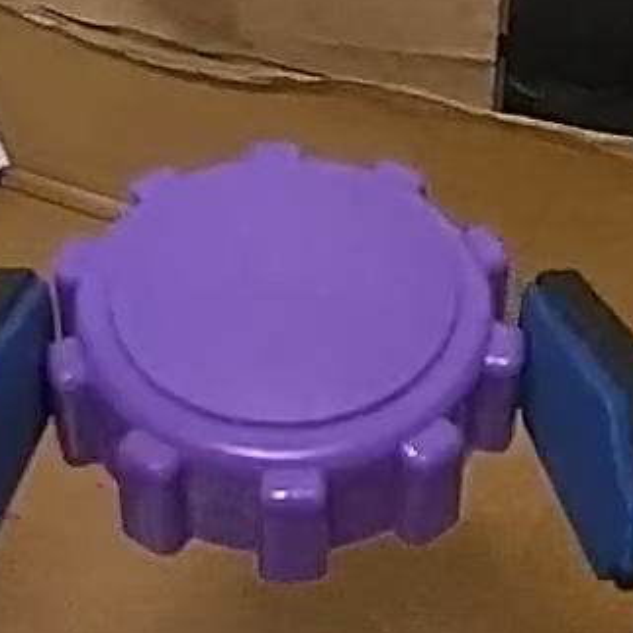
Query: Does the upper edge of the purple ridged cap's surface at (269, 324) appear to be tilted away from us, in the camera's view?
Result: Yes
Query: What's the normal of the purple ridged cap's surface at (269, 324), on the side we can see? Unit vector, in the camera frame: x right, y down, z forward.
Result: [0.01, -0.60, -0.80]
